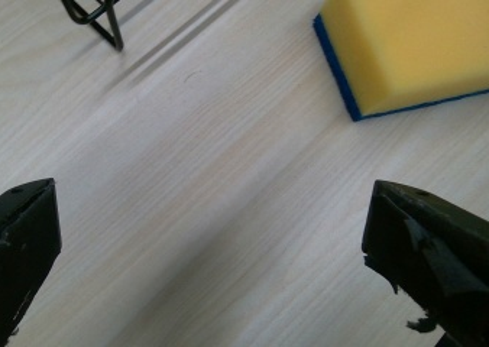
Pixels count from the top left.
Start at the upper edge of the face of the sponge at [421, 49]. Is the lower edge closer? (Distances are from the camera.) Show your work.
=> Normal (right, down, forward): [0.21, -0.21, -0.96]
Result: Yes
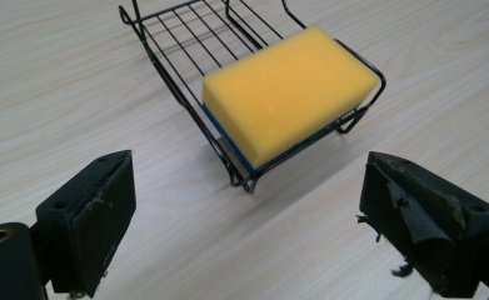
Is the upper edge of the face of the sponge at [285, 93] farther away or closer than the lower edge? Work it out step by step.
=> Normal (right, down, forward): [0.11, -0.44, -0.89]
Result: Farther away
